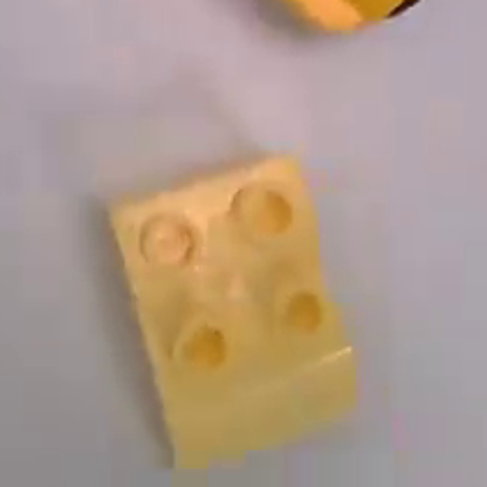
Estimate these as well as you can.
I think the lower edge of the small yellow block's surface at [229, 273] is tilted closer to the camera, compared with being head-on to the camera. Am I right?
No.
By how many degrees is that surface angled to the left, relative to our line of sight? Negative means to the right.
-11
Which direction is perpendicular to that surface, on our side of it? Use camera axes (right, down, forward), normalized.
[0.21, 0.11, -0.97]
